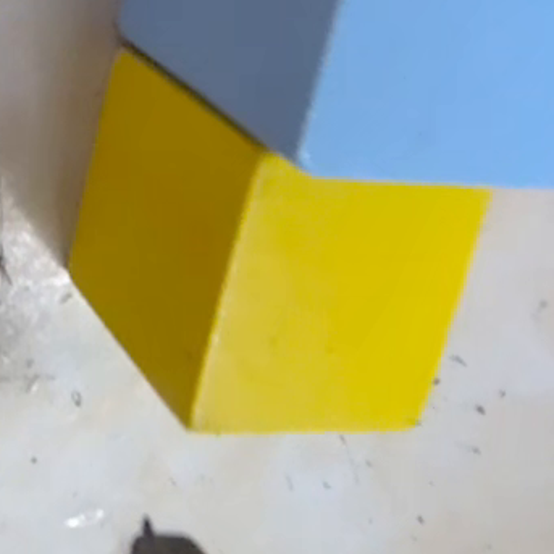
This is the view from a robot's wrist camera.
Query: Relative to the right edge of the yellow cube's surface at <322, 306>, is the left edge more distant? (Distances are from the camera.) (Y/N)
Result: N
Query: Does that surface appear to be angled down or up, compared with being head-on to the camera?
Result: Down.
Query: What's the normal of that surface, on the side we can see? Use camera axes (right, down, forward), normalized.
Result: x=0.53, y=0.45, z=-0.71
